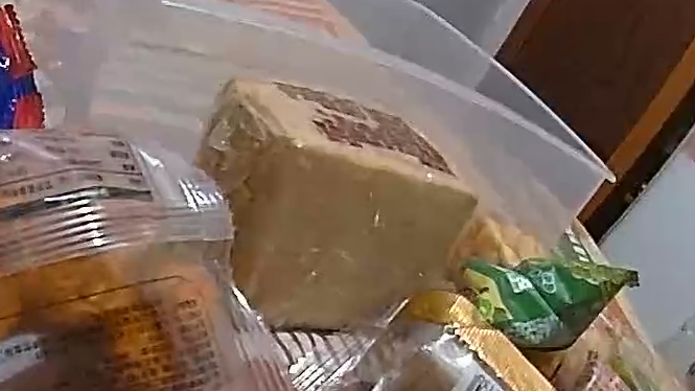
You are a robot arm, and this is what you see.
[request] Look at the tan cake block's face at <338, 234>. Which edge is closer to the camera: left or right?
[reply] left
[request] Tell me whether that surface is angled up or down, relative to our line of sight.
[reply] down
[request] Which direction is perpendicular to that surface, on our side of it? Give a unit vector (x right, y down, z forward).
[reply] x=0.55, y=0.49, z=-0.67
